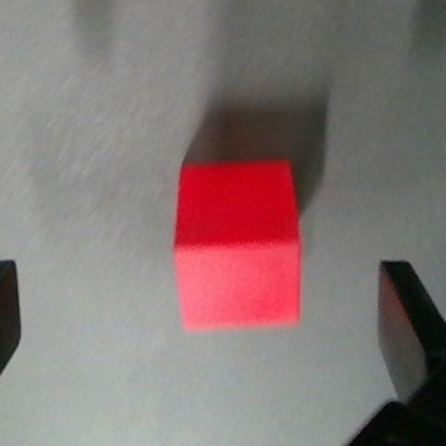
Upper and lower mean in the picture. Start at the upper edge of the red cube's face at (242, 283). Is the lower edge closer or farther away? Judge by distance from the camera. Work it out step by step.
Normal (right, down, forward): [0.00, 0.64, -0.77]
Result: Farther away
